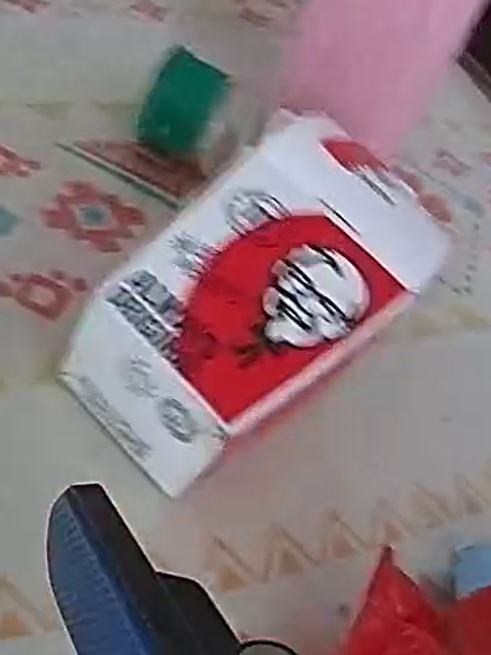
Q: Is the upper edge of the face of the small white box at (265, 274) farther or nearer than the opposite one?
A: farther
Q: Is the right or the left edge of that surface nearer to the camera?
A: left
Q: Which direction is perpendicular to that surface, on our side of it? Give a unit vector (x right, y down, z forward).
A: [0.31, -0.51, -0.80]
